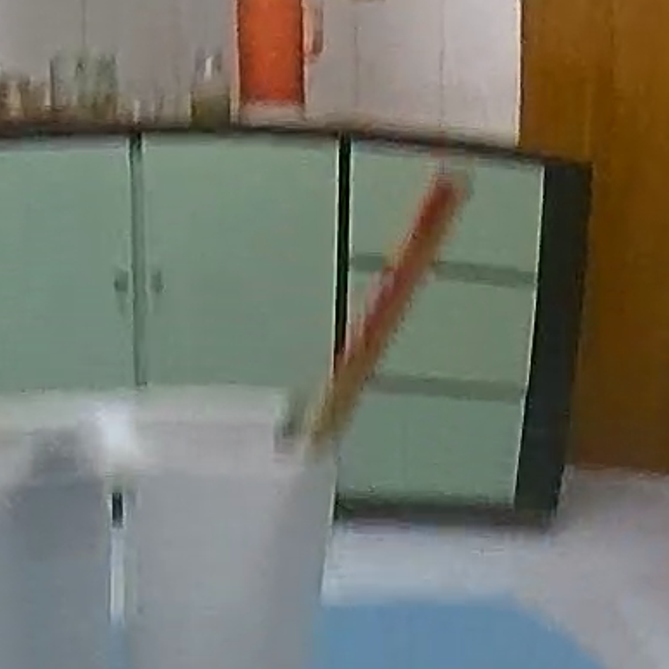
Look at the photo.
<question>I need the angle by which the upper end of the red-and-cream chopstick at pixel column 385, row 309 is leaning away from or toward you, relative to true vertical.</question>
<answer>4° toward</answer>
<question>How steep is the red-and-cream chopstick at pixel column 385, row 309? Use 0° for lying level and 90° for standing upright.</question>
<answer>66°</answer>
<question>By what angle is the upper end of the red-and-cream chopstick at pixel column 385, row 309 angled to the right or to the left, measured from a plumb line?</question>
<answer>24° right</answer>
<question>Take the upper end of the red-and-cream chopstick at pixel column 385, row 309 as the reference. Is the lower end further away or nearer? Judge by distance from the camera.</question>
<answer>Further away</answer>
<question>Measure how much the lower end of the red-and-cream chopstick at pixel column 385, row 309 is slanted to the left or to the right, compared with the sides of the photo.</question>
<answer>28° left</answer>
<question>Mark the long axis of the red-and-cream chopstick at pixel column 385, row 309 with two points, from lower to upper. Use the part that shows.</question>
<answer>column 311, row 449 and column 458, row 171</answer>
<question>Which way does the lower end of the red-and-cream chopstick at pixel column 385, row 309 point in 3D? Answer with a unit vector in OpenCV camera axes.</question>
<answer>x=-0.44, y=0.86, z=0.24</answer>
